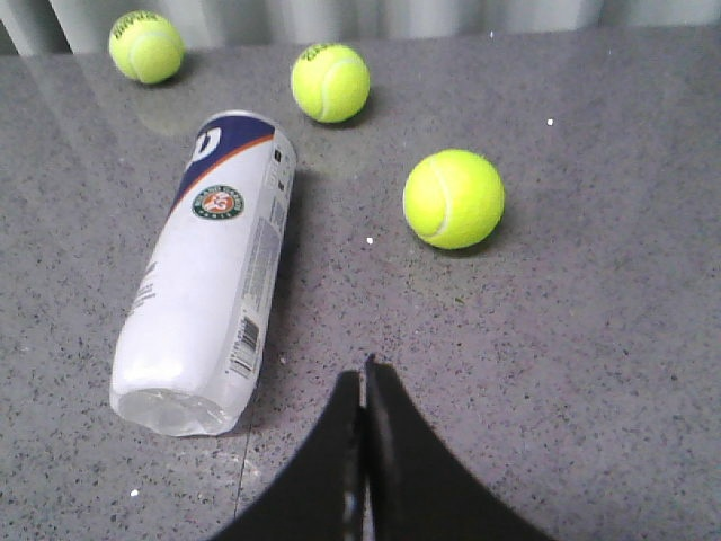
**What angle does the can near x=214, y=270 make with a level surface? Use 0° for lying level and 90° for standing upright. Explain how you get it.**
Ends: lower x=165, y=434; upper x=259, y=115
Axis, upper to lower (right, down, forward): x=-0.06, y=0.78, z=-0.62
Up: x=-0.06, y=-0.66, z=-0.75
Result: 3 deg.

